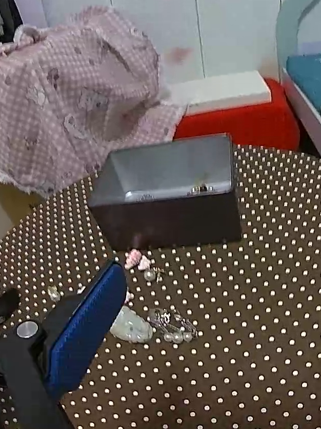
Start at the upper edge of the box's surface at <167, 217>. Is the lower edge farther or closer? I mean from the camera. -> farther
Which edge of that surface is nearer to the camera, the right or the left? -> the right edge
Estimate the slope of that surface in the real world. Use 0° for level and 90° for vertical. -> 90 deg
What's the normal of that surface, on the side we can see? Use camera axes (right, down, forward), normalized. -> [-0.13, 0.71, -0.69]
